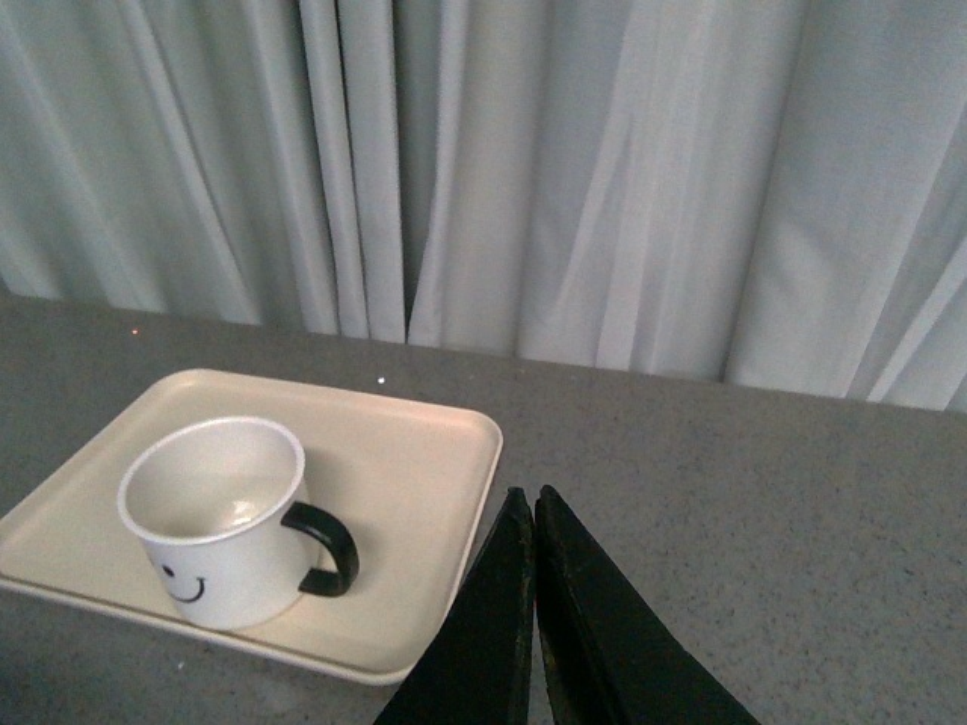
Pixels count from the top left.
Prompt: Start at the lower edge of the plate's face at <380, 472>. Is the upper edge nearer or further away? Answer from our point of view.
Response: Further away.

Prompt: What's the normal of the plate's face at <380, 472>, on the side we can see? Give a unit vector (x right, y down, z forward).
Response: x=0.01, y=-0.84, z=-0.54

